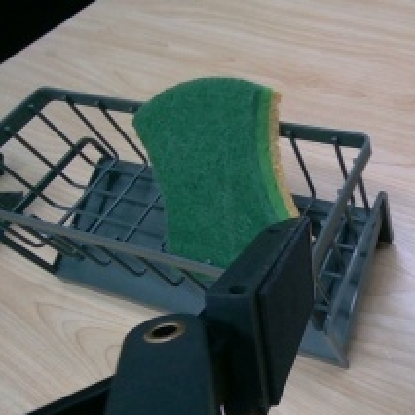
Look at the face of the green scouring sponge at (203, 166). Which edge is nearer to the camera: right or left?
The right edge
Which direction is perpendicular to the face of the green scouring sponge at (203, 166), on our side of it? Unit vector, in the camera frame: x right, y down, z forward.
(-0.63, 0.06, -0.78)
